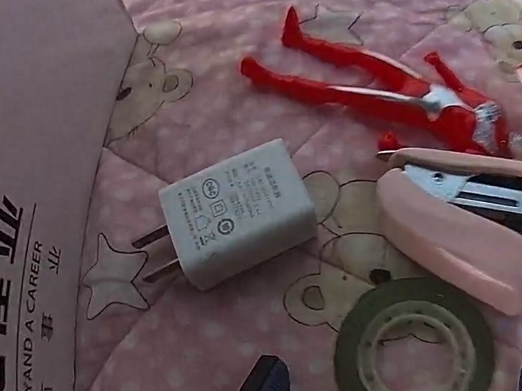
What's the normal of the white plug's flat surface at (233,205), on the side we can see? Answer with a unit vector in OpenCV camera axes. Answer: [-0.14, -0.42, -0.90]
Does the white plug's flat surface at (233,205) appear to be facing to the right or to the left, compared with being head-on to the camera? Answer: left
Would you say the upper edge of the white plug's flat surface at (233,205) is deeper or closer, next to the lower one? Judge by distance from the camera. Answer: deeper
